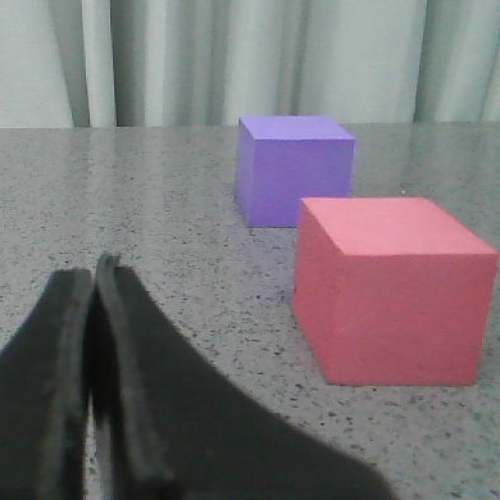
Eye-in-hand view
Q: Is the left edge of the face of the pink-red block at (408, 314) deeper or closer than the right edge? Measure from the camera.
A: closer
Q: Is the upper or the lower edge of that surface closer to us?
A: the upper edge
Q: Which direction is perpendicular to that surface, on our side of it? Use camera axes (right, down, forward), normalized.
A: (0.16, 0.43, -0.89)
